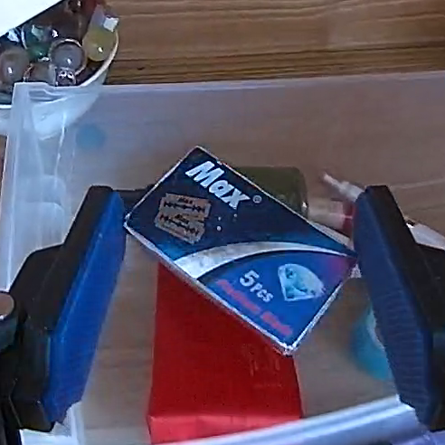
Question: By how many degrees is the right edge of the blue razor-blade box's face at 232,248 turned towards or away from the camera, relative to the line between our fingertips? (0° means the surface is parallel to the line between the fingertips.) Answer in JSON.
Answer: {"direction": "none", "degrees": 0}

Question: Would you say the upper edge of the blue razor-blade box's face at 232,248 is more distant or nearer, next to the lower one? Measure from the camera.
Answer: More distant

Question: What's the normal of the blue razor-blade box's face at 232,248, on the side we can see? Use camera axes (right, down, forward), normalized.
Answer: (-0.02, -0.35, -0.93)

